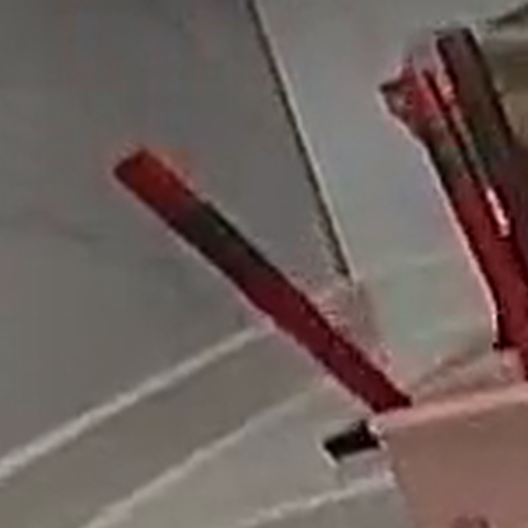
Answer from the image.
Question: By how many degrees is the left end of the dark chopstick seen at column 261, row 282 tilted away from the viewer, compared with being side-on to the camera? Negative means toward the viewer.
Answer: -6

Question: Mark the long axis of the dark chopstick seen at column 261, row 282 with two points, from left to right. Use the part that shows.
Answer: column 124, row 152 and column 397, row 416

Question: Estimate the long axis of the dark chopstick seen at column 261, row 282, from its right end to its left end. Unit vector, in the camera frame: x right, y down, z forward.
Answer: x=-0.68, y=-0.73, z=-0.10

